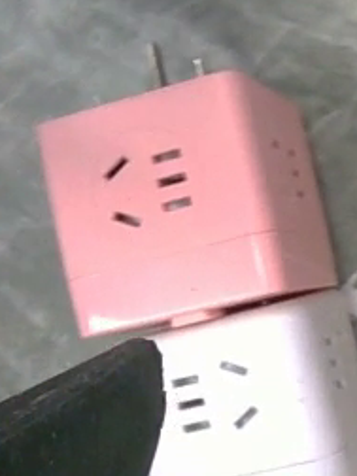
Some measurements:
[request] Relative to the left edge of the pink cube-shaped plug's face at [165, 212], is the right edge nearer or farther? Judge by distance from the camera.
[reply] Nearer.
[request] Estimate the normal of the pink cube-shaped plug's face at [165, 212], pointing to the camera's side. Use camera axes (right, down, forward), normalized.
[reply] (-0.41, -0.02, -0.91)
